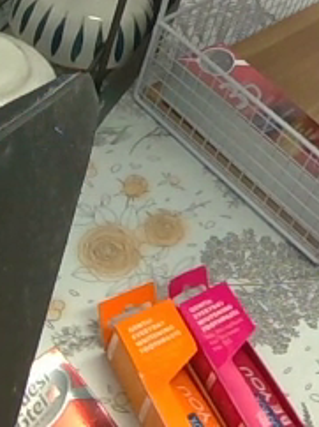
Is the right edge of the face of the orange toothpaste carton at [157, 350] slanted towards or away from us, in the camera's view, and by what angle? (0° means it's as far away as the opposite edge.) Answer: Away from us by 13°
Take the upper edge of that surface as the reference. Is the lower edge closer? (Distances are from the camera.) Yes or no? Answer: Yes
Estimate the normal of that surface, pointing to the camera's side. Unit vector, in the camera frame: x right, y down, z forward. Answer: [0.20, -0.60, -0.77]
